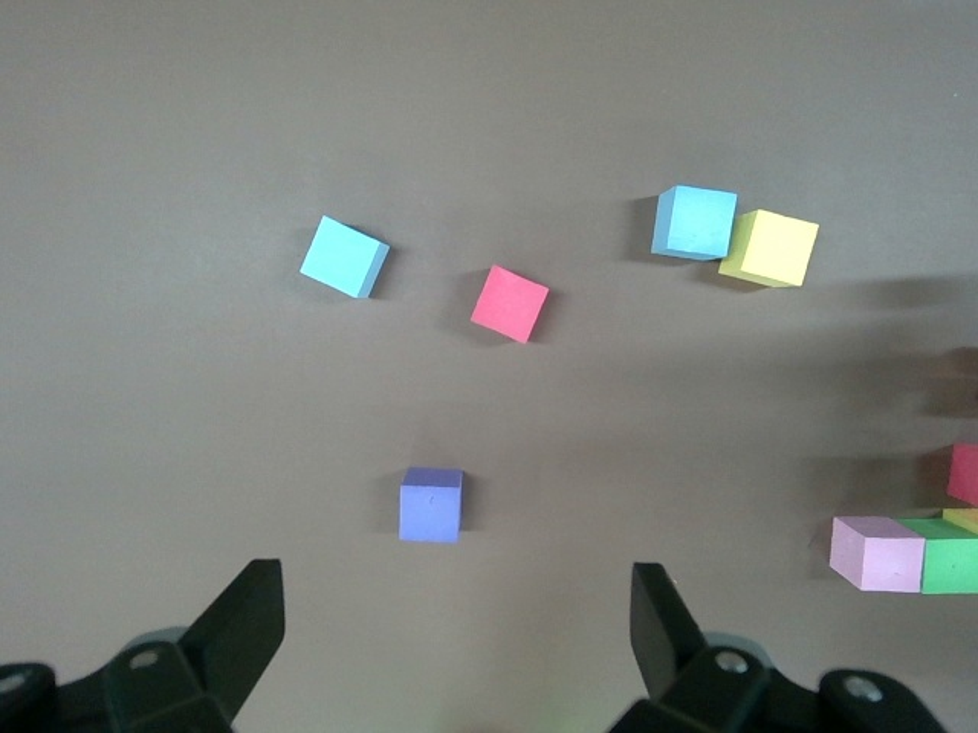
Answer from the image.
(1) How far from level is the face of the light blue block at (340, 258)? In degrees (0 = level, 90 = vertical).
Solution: 2°.
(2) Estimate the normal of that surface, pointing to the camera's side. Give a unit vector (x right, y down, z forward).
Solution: [0.04, 0.10, -0.99]
